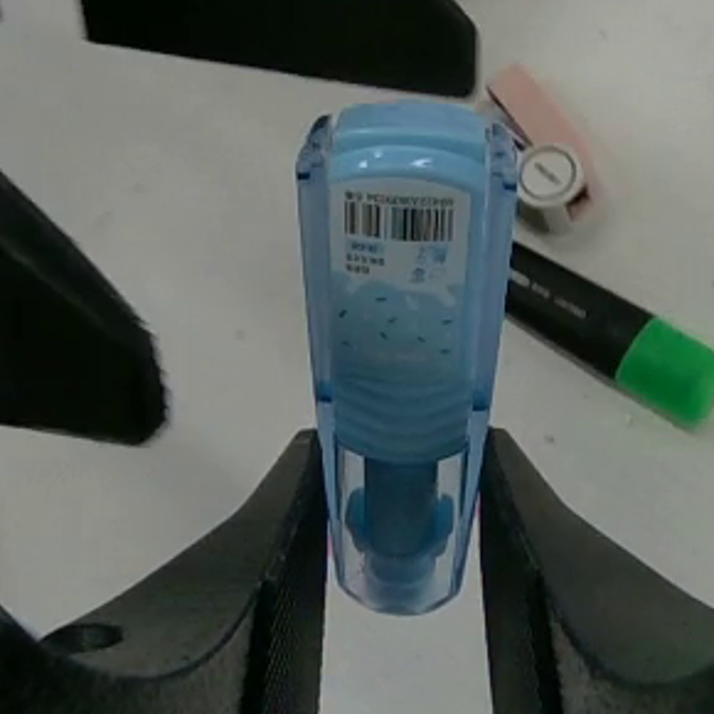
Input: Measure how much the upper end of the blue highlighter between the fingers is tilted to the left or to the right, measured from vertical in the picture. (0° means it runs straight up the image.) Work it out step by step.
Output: Ends: upper (410, 101); lower (393, 613)
Result: 2° to the right
